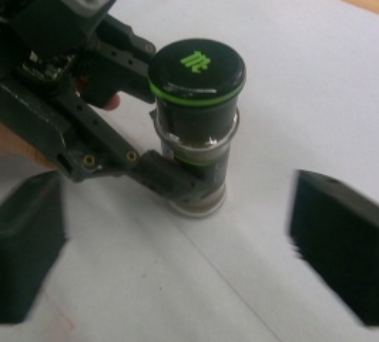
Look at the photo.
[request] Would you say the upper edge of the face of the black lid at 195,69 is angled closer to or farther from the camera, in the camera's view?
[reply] farther
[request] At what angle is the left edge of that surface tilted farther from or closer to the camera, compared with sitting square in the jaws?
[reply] 6° farther
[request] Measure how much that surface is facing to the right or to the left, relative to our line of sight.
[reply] 1° right
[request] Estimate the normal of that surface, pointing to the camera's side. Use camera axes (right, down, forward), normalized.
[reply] (0.01, -0.52, -0.85)
